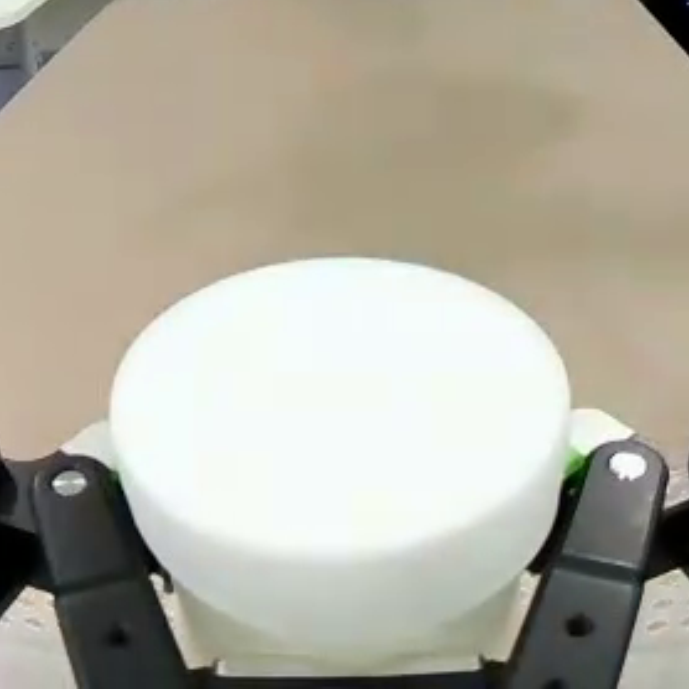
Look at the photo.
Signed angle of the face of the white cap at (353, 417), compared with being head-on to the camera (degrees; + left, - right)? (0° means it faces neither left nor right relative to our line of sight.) 4
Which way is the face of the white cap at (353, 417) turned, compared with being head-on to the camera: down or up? Up.
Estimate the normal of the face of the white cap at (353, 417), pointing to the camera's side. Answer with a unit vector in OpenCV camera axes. (-0.06, -0.75, -0.66)
